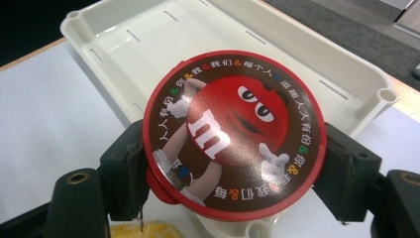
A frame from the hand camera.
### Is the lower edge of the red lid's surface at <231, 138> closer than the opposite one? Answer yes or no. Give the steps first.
Normal (right, down, forward): (0.02, -0.40, -0.92)
Result: yes

